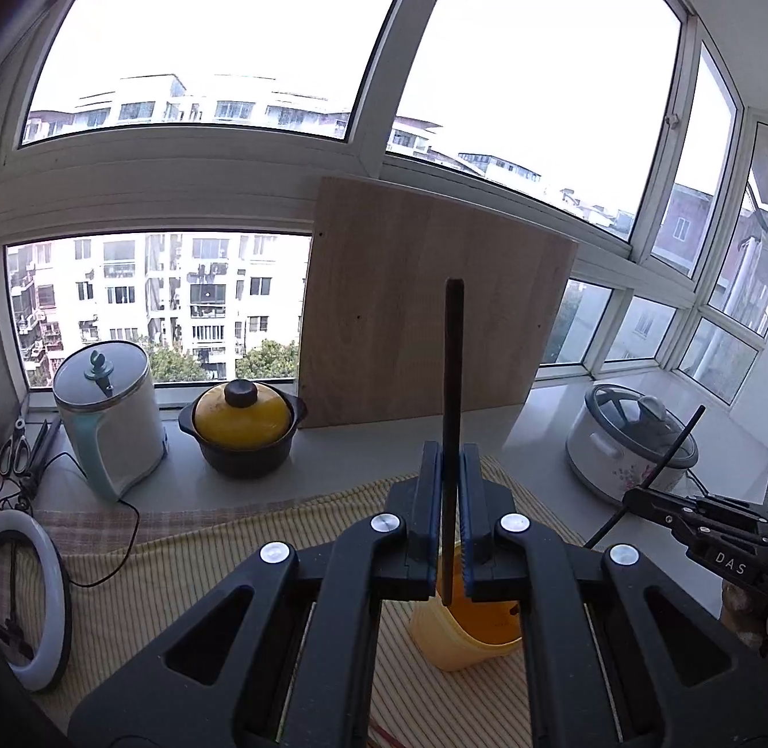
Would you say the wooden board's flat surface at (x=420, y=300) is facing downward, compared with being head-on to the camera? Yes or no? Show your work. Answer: Normal (right, down, forward): x=0.38, y=0.47, z=-0.80
Result: yes
